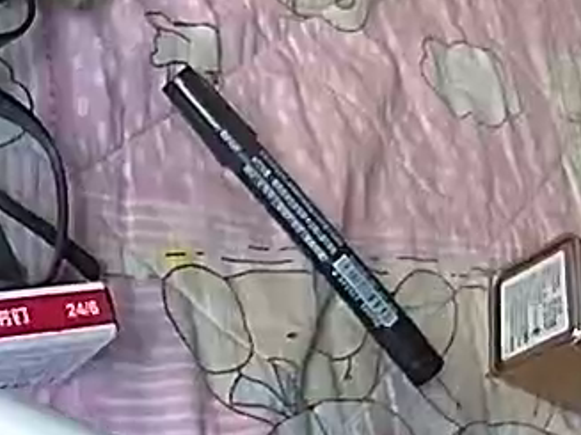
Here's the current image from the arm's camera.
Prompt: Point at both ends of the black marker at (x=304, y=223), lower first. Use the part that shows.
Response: (x=434, y=379) and (x=169, y=71)

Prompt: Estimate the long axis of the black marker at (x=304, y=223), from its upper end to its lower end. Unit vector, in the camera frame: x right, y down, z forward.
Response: x=0.66, y=0.75, z=0.07

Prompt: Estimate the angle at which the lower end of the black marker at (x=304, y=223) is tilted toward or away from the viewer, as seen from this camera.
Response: 5° away.

